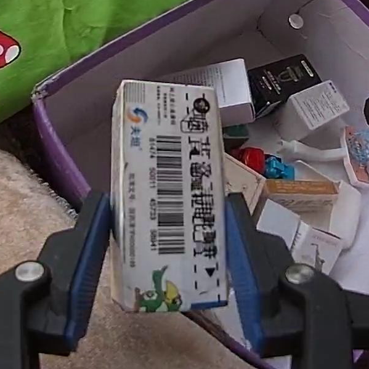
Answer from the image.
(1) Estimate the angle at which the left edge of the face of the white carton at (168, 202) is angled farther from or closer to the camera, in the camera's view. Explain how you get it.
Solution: Normal (right, down, forward): [0.24, -0.22, -0.95]
Result: 12 deg closer
